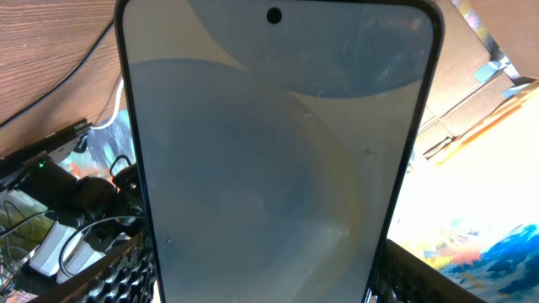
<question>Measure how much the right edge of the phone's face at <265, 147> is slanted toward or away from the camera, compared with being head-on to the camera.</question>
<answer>toward the camera by 5°</answer>
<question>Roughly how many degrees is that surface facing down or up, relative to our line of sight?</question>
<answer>down by 22°</answer>
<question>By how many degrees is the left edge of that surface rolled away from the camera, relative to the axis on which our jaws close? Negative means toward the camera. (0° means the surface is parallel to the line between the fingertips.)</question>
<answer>4</answer>
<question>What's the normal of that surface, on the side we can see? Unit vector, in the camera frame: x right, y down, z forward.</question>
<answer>[-0.07, 0.38, -0.92]</answer>
